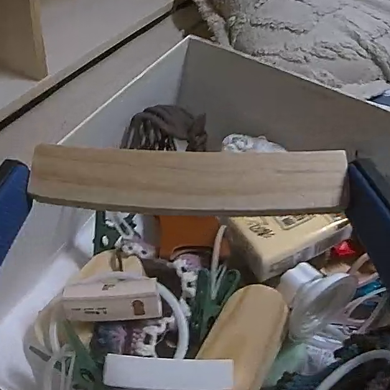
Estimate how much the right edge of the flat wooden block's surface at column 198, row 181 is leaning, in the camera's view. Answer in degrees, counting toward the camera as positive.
1

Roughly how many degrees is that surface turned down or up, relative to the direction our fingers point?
Up by 44 deg

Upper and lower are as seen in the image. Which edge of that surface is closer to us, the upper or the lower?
Lower

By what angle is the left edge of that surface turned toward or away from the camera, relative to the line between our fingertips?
Away by 4 deg

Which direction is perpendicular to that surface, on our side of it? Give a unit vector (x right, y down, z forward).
[-0.03, -0.13, -0.99]

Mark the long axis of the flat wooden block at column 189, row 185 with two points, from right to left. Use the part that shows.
column 348, row 182 and column 29, row 173

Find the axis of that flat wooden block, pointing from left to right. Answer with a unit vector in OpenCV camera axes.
[1.00, 0.03, -0.03]

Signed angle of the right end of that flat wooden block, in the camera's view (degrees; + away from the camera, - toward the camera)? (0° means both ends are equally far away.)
-3

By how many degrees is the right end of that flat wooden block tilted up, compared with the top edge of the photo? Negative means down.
-2

